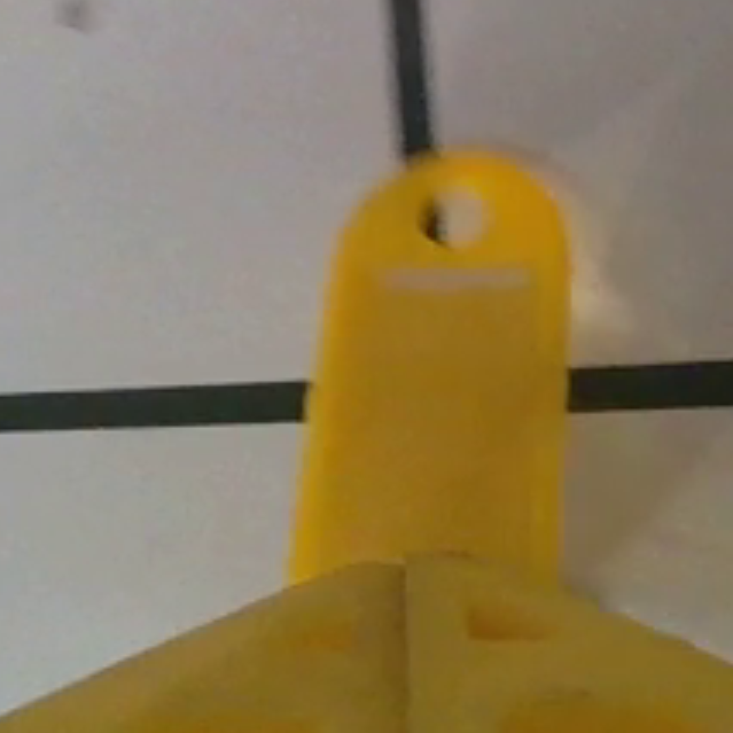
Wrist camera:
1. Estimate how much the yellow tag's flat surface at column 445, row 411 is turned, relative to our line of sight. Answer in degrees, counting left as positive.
9
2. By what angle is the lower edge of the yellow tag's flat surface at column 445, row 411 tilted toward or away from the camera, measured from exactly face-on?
5 deg toward
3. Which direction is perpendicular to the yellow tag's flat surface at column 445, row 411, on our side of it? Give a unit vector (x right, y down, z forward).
x=-0.22, y=-0.13, z=-0.97
